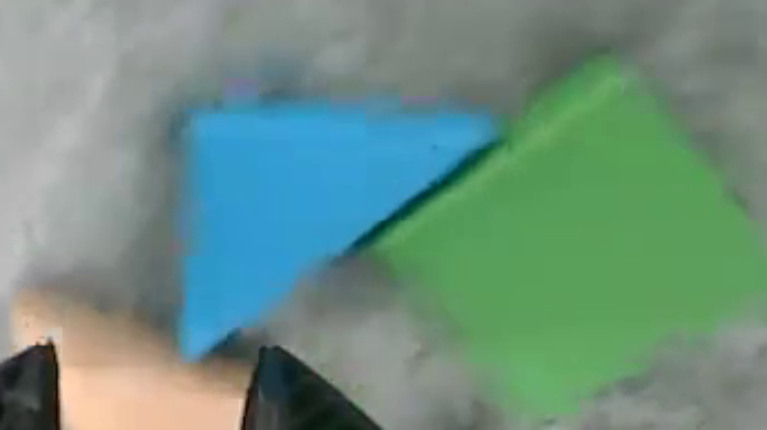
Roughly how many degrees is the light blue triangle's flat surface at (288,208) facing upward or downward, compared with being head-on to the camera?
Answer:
24 degrees downward.
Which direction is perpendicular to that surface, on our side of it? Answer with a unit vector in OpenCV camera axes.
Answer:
(0.16, 0.41, -0.90)
